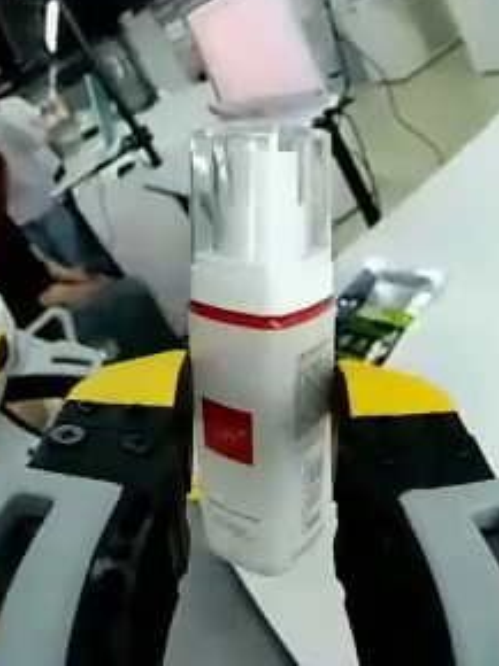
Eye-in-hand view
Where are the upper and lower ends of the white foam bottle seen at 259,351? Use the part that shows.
255,125 and 264,573
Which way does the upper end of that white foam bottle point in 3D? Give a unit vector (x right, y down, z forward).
[-0.02, -0.94, -0.34]
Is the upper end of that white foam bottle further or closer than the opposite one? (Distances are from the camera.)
closer
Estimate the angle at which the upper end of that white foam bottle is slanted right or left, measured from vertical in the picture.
1° left
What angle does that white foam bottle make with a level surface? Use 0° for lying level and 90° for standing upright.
58°
